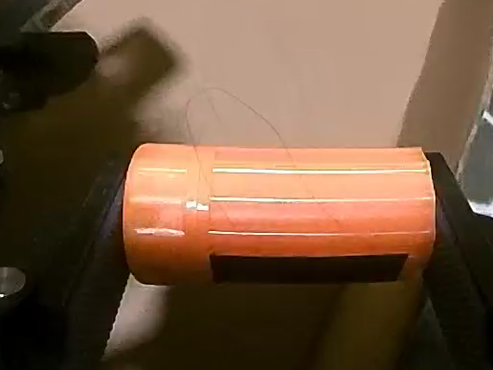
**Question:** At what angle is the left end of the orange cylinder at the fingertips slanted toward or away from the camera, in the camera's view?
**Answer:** 3 degrees toward.

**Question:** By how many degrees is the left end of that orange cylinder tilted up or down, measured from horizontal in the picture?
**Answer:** 1 degree up.

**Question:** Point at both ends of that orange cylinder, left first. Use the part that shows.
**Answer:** x=123, y=211 and x=434, y=216

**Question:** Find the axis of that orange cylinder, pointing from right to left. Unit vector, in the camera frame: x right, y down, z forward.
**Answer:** (-1.00, -0.03, 0.01)

